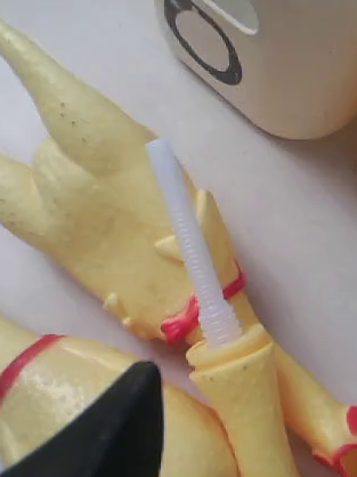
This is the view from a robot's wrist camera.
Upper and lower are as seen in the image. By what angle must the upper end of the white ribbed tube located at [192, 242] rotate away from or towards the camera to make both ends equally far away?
turn it away from the camera by 1 degree
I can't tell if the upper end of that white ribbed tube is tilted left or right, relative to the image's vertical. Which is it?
left
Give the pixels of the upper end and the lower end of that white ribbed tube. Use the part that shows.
[157, 139] and [225, 343]
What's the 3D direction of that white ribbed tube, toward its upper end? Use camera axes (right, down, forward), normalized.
x=-0.31, y=-0.95, z=0.00
